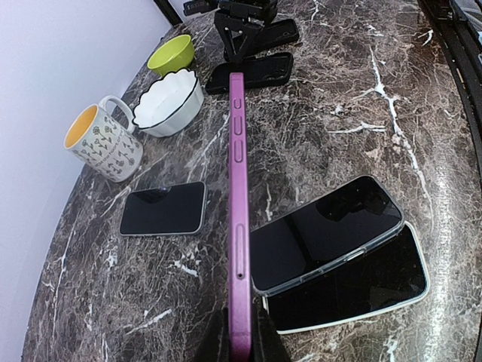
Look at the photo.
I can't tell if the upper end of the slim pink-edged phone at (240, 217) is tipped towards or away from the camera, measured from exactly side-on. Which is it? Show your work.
Ends: upper (239, 73); lower (240, 361)
Axis, lower to upper (right, down, forward): (-0.01, -0.87, 0.50)
Result: away from the camera
